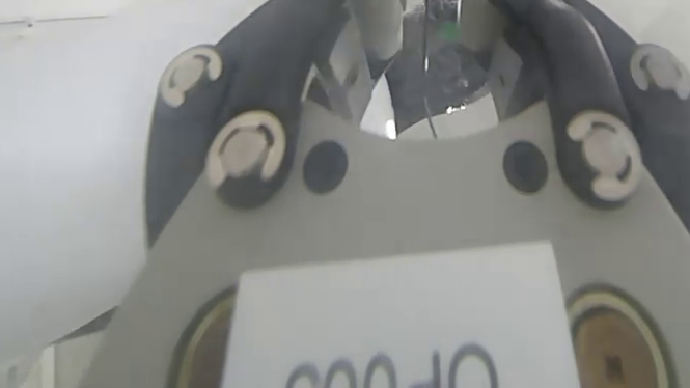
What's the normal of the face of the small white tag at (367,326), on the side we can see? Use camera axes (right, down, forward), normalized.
x=-0.11, y=-0.33, z=-0.94
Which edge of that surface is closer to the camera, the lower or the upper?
lower
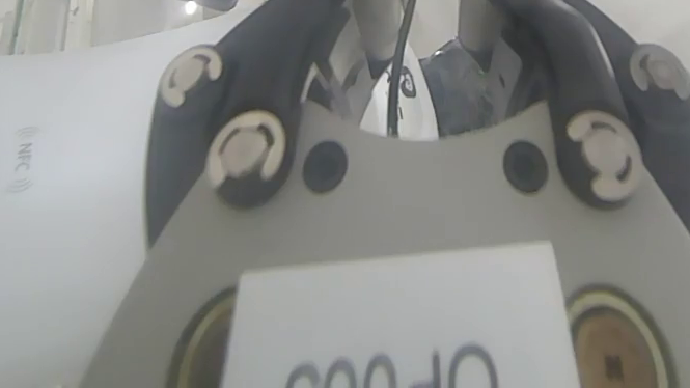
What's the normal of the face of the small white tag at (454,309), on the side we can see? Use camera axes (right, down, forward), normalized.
x=-0.13, y=-0.18, z=-0.97
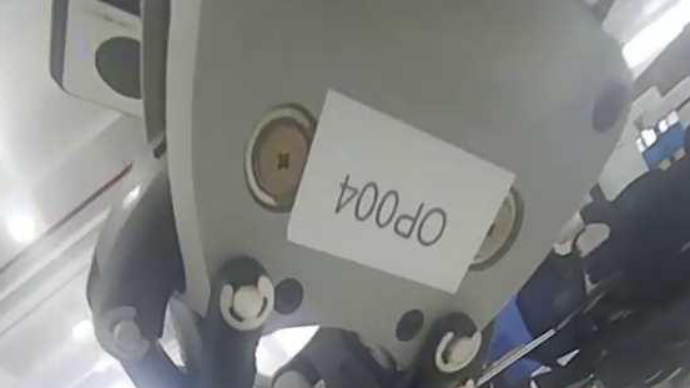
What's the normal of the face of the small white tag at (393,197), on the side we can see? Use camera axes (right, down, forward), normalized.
x=0.36, y=0.26, z=-0.90
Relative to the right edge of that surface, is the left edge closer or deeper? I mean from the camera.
closer
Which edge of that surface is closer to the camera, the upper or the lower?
upper
